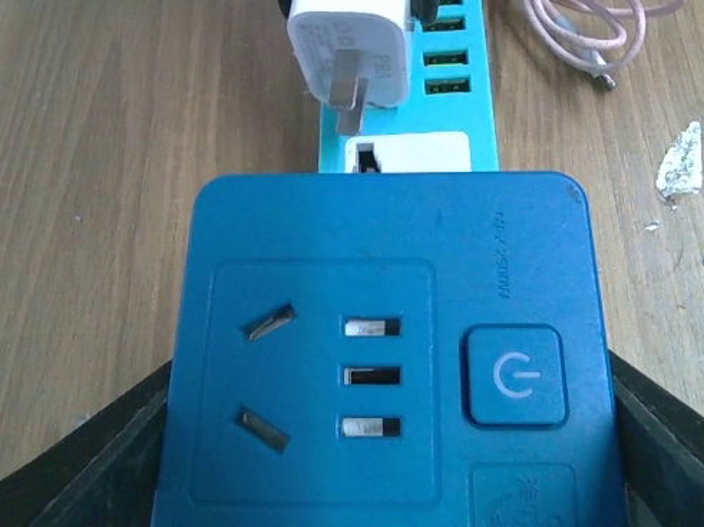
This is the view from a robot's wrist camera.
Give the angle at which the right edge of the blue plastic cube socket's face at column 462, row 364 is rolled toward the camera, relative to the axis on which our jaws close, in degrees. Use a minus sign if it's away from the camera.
2
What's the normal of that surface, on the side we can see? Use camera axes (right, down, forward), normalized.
(-0.10, -0.29, -0.95)
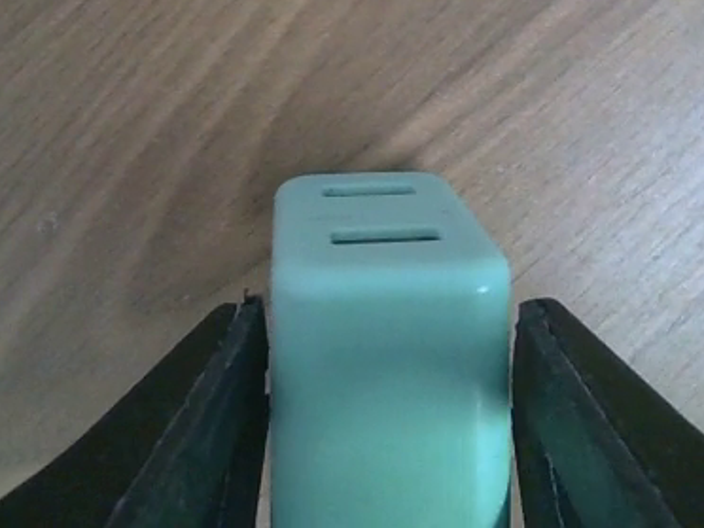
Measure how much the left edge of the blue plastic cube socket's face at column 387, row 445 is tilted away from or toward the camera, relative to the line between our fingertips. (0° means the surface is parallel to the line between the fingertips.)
toward the camera by 6°
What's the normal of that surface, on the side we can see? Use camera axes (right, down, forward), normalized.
(0.05, 0.35, -0.93)
